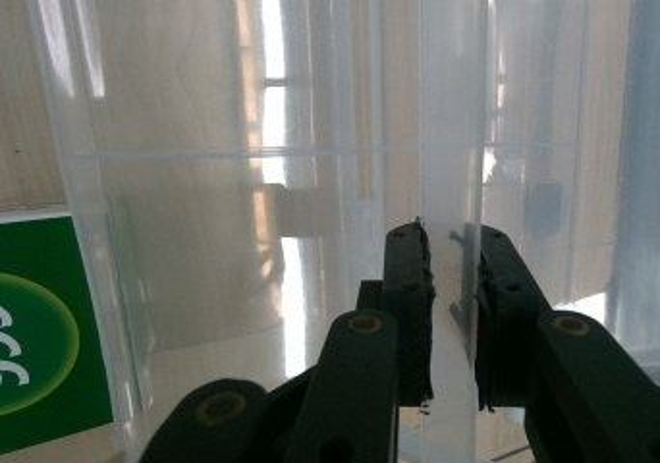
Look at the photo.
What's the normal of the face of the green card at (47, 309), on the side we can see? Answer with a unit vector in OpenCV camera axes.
[0.23, 0.14, -0.96]
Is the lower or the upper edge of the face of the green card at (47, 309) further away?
the lower edge
